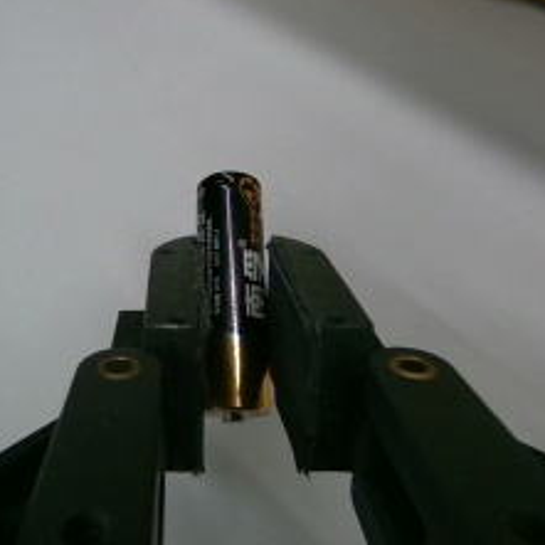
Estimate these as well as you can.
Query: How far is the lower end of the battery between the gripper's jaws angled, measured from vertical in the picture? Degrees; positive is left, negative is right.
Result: -2
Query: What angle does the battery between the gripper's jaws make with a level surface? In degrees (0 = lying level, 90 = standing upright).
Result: 7 degrees
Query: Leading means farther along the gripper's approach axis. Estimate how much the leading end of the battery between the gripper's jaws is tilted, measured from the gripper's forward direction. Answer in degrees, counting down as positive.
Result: -51
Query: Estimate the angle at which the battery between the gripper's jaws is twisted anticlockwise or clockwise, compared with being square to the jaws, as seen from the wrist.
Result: 1 degree anticlockwise
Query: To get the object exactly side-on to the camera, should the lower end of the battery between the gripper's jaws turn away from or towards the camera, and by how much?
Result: Turn it 18 degrees away from the camera
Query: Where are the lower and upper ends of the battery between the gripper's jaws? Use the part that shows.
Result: (240, 420) and (229, 173)
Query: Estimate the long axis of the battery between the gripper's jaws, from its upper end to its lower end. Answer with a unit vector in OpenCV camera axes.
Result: (0.06, 0.94, -0.33)
